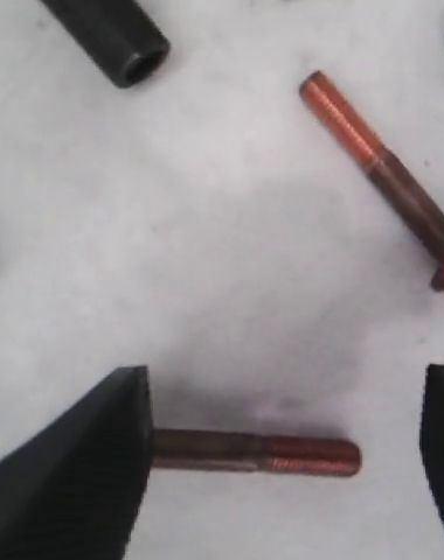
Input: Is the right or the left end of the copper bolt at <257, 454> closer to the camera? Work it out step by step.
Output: Ends: right <361, 461>; left <151, 448>
Axis, left to right (right, down, forward): [0.94, 0.17, 0.30]
Result: left
